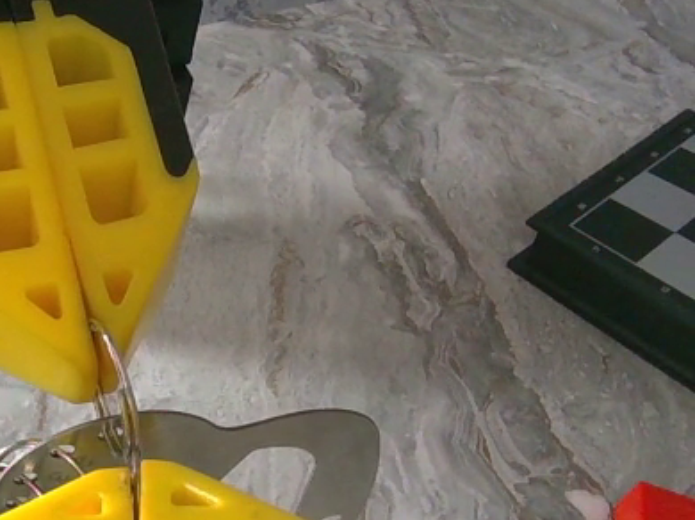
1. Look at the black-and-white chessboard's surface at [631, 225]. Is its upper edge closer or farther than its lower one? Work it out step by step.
Normal (right, down, forward): x=0.14, y=-0.66, z=-0.73
Result: farther
